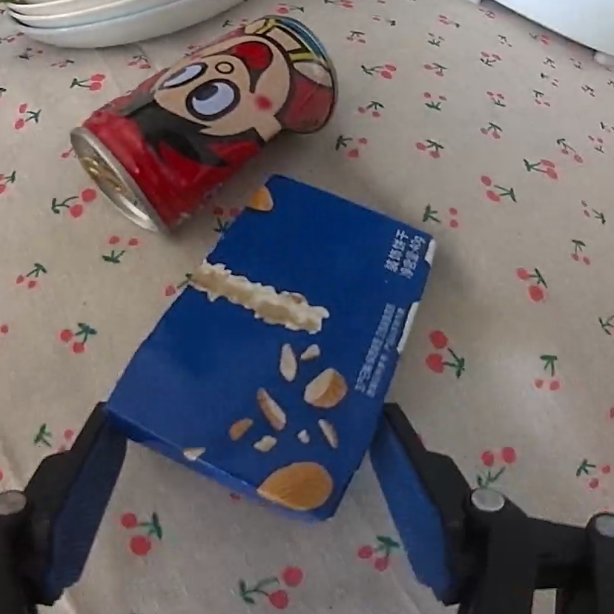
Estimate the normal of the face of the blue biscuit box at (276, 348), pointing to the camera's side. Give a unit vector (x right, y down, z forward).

[0.10, -0.52, -0.85]

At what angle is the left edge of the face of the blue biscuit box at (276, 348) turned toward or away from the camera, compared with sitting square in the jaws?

1 degree away

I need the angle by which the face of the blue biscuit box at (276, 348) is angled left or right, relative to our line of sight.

3 degrees right

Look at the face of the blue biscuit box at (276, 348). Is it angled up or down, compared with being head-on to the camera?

Up

